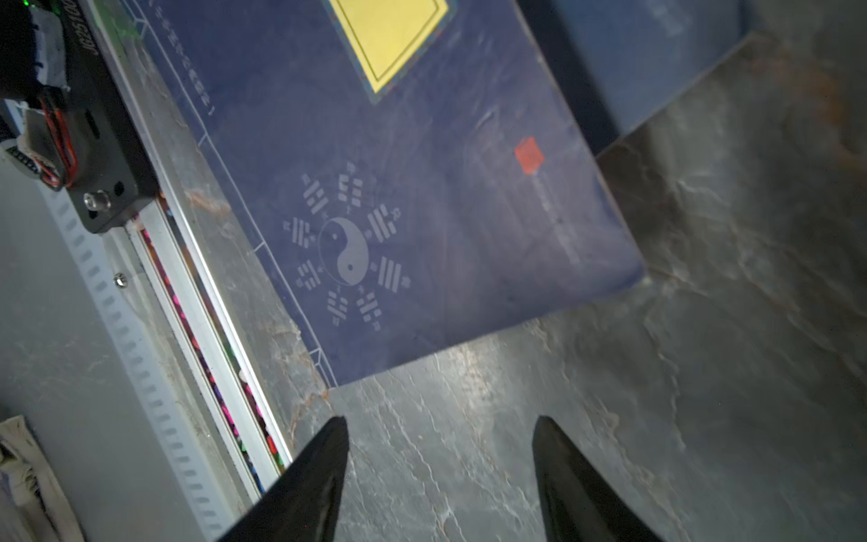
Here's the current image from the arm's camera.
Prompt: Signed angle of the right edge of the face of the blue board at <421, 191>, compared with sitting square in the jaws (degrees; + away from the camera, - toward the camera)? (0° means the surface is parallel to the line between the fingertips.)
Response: -27

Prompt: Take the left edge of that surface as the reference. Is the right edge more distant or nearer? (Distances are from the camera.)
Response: Nearer

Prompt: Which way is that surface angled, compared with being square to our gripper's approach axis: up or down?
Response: Up

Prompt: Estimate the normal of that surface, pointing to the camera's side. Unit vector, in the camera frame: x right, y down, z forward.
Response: [-0.46, 0.26, -0.85]

